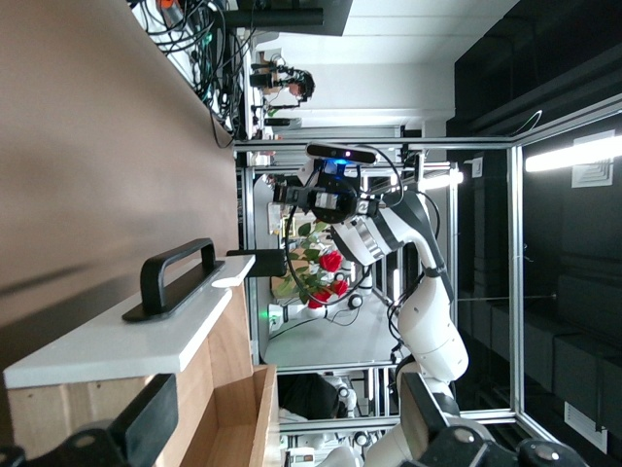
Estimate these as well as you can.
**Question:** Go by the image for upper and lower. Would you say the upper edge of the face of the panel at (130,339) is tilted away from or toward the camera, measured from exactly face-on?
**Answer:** Away.

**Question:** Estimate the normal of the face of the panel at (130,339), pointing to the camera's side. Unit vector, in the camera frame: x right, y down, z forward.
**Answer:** [-0.04, -0.99, -0.10]

